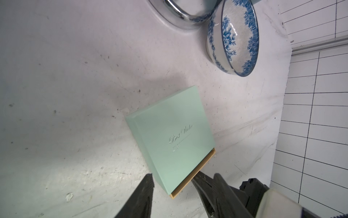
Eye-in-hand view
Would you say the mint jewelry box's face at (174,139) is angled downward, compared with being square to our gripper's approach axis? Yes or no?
no
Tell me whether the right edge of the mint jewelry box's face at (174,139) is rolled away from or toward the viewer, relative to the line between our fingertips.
away from the viewer
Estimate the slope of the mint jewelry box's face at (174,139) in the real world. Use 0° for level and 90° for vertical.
5 degrees
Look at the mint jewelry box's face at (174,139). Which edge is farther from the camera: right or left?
the right edge
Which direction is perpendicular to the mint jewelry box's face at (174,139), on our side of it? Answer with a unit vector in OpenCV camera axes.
x=0.59, y=0.02, z=-0.81
